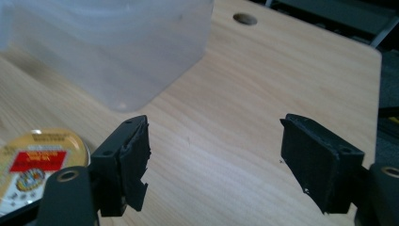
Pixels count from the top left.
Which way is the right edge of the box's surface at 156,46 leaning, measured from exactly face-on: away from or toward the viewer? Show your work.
Normal (right, down, forward): [0.80, 0.50, -0.33]
Result: Away
